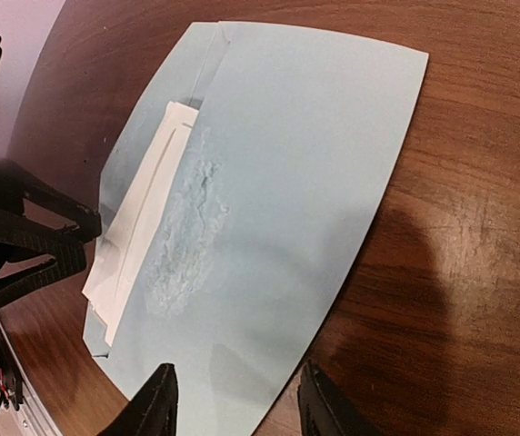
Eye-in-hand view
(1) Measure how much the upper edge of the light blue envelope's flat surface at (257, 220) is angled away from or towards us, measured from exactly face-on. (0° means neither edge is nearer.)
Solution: 8° away from us
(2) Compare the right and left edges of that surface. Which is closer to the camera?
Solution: The right edge
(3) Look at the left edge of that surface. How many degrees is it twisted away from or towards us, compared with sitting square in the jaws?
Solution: 33° away from us
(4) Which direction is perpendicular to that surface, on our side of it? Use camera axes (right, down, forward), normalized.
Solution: [-0.48, -0.13, -0.87]
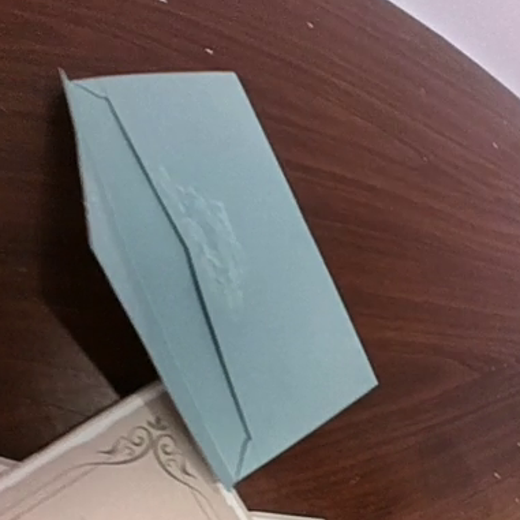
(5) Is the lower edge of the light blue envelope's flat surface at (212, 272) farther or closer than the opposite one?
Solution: Closer
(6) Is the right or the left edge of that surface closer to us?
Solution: The left edge
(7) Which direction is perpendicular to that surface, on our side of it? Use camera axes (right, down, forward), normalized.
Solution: [0.52, -0.34, -0.79]
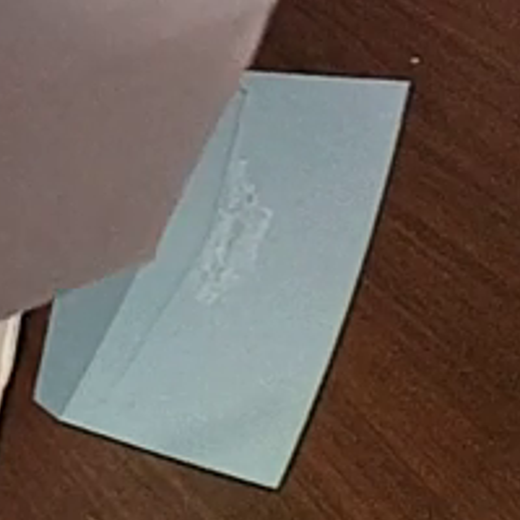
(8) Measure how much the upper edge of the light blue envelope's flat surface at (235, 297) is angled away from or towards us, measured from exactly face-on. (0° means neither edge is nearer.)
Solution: 29° away from us
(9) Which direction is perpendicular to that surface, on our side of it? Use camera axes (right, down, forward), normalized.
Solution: [-0.16, -0.51, -0.84]
